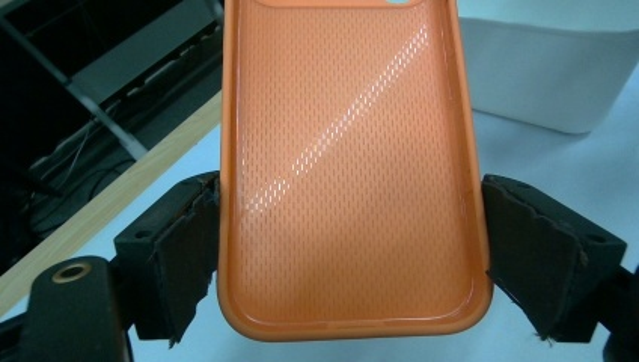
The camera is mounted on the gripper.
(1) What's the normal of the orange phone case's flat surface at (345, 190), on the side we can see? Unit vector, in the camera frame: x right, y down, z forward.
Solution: [0.05, -0.20, -0.98]
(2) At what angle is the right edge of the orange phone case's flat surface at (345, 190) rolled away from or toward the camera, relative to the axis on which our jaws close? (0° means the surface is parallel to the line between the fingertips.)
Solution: 3 deg away.
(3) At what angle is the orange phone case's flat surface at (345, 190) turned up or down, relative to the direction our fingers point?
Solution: 29 deg up.
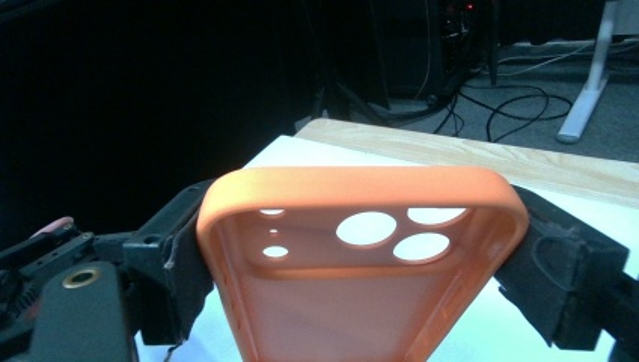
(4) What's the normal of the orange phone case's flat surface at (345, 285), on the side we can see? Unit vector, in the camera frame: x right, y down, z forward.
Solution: [0.02, 0.63, -0.78]
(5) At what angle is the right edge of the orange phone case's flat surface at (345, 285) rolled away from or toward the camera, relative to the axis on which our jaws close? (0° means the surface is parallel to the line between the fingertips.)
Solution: 1 deg away.
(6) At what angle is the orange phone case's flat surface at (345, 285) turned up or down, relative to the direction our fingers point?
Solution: 21 deg down.
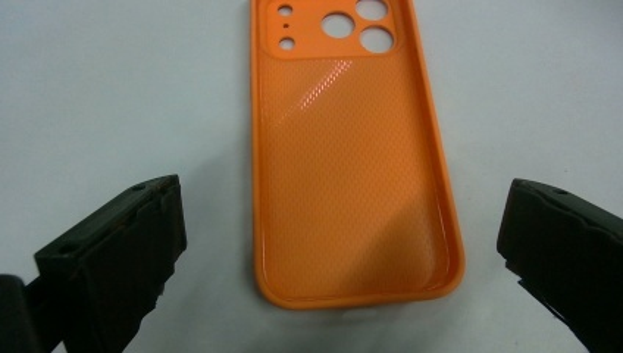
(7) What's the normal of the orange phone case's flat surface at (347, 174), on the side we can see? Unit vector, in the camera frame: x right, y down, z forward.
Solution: [0.02, -0.31, -0.95]
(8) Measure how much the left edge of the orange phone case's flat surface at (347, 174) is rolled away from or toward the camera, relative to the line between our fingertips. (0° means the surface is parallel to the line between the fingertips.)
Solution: 1 deg toward.
